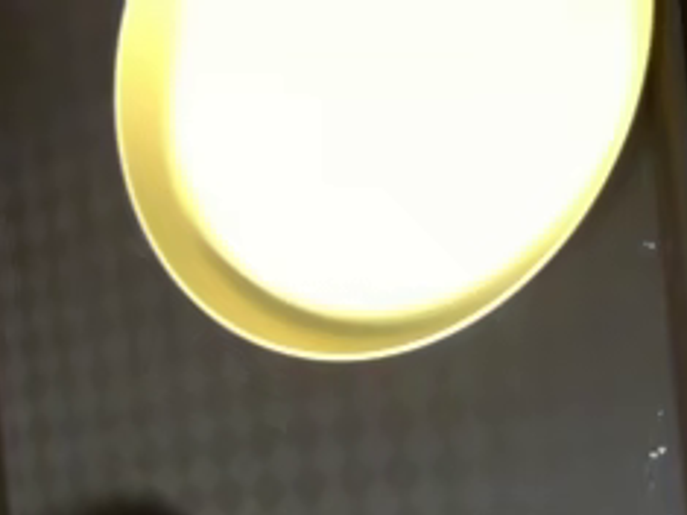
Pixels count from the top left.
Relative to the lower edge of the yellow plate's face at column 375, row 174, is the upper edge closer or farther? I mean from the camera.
farther

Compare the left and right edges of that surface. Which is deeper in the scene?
the left edge

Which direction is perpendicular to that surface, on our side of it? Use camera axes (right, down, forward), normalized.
x=-0.52, y=-0.17, z=-0.84

